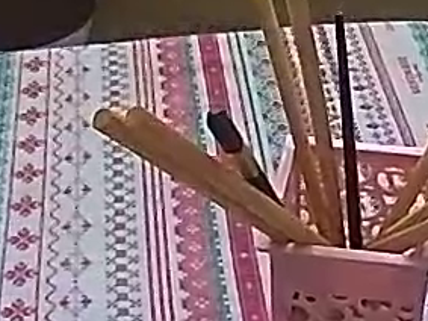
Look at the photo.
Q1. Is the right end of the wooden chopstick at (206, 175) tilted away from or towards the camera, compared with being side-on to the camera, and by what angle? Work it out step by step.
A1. Ends: right (312, 244); left (100, 104)
Axis, left to right (right, down, forward): [0.55, 0.38, 0.74]
Result: 49 deg away

